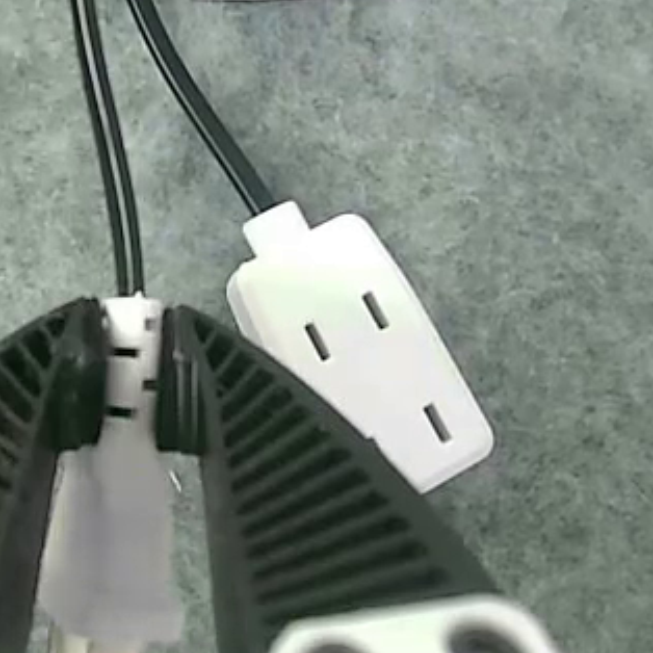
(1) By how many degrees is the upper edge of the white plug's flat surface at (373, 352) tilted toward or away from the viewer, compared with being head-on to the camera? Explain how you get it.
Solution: Normal (right, down, forward): (0.20, -0.17, -0.96)
Result: 9° away
